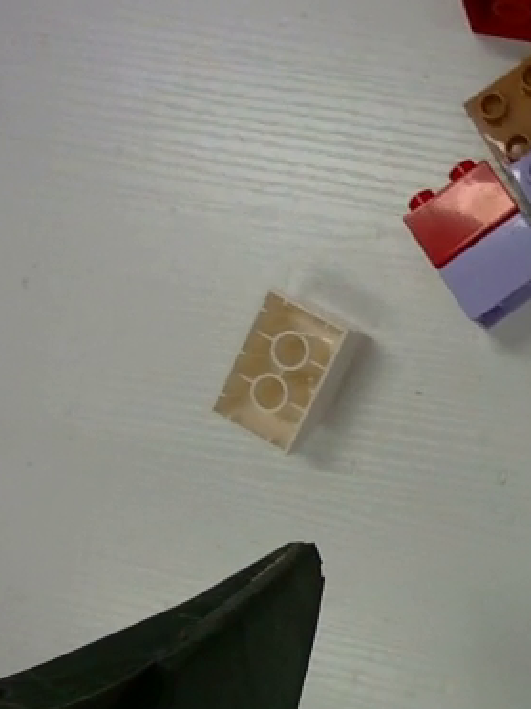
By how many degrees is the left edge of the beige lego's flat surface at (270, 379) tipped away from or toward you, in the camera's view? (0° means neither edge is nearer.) 20 degrees away
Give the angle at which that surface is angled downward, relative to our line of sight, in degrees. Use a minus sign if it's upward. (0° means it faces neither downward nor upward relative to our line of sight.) -2
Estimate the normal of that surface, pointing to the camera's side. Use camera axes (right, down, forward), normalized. [-0.34, -0.06, -0.94]
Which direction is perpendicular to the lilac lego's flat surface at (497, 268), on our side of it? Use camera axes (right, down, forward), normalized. [-0.42, -0.04, -0.91]
